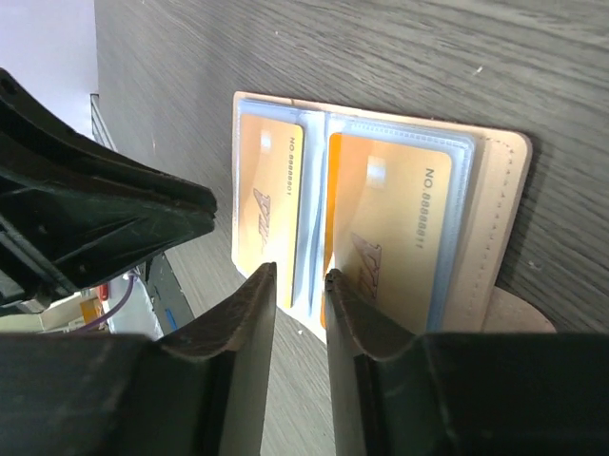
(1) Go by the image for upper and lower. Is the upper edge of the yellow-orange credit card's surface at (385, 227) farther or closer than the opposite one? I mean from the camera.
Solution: closer
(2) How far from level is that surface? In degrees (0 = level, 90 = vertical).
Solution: 3°
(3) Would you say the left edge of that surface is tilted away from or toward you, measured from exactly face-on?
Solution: away
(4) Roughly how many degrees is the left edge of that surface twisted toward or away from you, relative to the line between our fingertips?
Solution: away by 52°
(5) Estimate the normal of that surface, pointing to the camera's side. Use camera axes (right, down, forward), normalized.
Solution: (-0.79, 0.17, -0.58)
